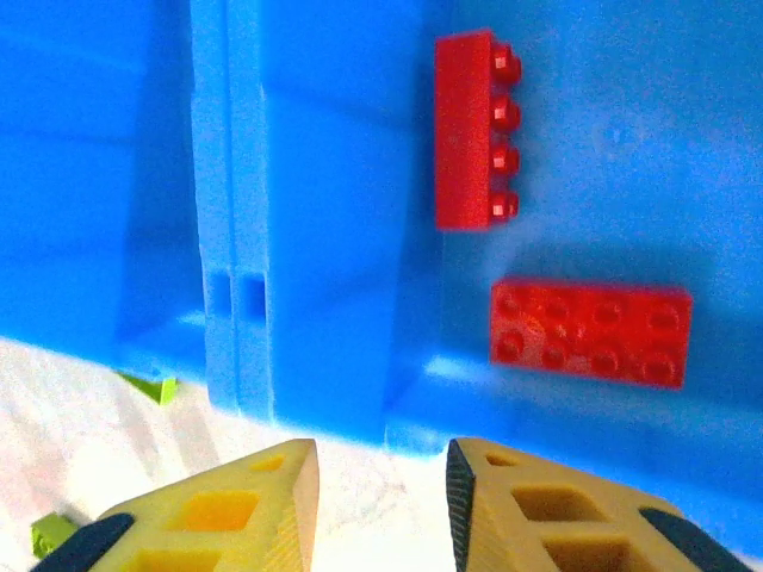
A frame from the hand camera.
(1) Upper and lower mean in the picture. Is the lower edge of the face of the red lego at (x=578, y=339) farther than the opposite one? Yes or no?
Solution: yes
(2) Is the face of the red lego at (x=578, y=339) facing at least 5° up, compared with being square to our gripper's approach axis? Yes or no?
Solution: yes
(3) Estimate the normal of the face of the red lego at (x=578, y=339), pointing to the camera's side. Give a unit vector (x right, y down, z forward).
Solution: (-0.46, 0.08, -0.89)
